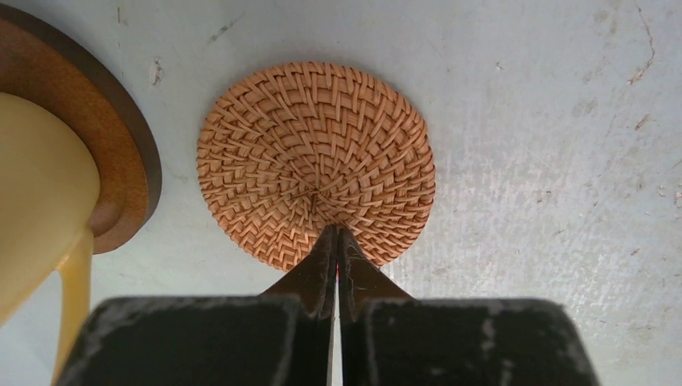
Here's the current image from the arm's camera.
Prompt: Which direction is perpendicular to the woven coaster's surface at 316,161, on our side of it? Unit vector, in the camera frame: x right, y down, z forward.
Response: [-0.09, 0.46, -0.88]

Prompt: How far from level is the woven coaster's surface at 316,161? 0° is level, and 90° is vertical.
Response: 5 deg.

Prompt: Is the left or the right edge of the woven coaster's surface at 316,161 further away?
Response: Left.

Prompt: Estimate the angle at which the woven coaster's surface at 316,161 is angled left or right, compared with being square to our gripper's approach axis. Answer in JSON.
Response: {"direction": "left", "degrees": 5}

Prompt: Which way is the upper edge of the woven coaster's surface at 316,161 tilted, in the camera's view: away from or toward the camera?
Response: Toward.

